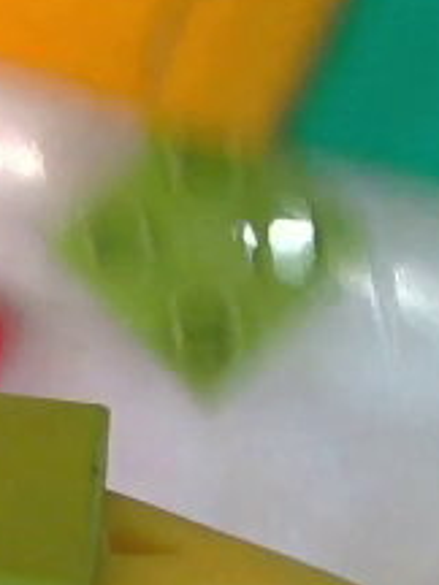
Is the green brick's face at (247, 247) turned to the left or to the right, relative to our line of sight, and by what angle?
5° to the right
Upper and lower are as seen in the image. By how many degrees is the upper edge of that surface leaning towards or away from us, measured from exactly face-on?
3° towards us
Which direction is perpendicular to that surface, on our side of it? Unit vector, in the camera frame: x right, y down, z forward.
(0.06, 0.09, -0.99)
